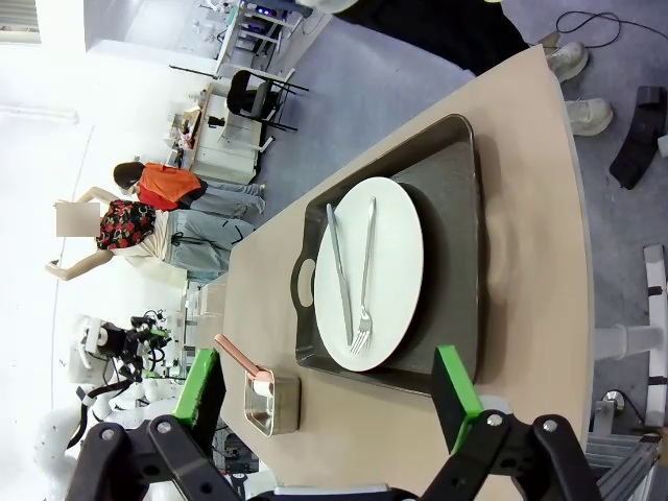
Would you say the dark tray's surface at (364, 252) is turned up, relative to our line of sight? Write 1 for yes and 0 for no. 1
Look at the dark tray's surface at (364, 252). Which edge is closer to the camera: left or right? right
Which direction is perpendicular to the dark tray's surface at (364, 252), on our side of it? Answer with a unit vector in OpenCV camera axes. (-0.82, -0.18, -0.55)
